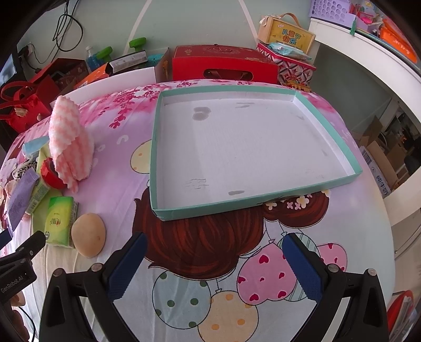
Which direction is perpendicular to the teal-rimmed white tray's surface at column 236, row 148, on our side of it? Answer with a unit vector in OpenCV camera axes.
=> x=0.02, y=-0.58, z=-0.81
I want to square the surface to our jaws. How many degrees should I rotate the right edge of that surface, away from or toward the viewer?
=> Turn it toward the viewer by 2 deg
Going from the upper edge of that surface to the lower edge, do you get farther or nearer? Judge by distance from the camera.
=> Nearer
